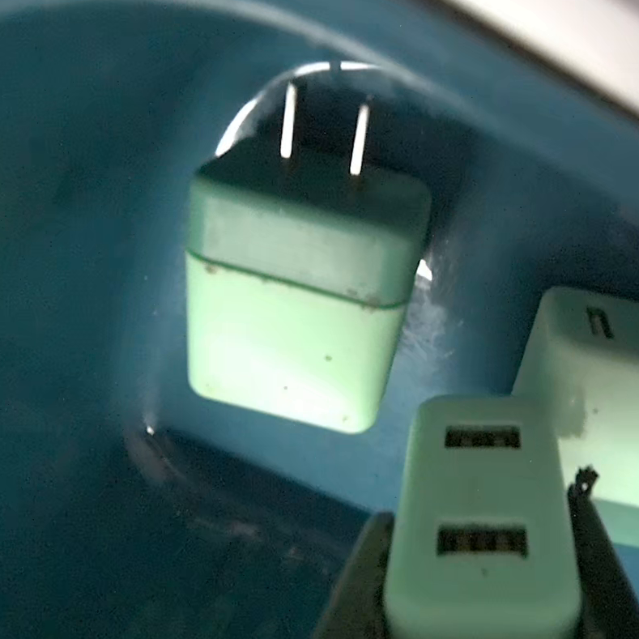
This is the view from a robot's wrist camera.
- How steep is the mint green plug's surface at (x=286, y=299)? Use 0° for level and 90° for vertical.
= 5°
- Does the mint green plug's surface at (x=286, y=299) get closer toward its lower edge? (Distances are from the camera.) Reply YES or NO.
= NO
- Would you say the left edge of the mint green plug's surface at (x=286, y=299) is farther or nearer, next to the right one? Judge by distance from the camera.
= Farther
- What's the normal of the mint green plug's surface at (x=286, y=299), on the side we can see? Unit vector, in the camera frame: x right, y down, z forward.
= (-0.26, 0.49, -0.83)
